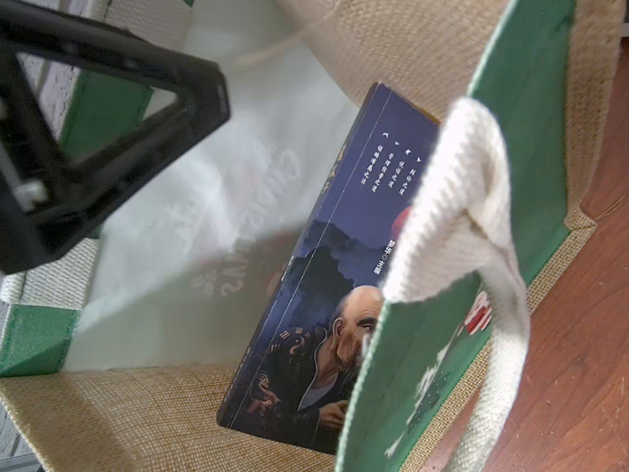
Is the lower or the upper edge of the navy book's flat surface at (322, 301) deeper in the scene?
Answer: the lower edge
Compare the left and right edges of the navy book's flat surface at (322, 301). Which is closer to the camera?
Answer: the left edge
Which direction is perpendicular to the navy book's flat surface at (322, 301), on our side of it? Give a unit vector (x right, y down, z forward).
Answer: x=0.25, y=0.17, z=-0.95
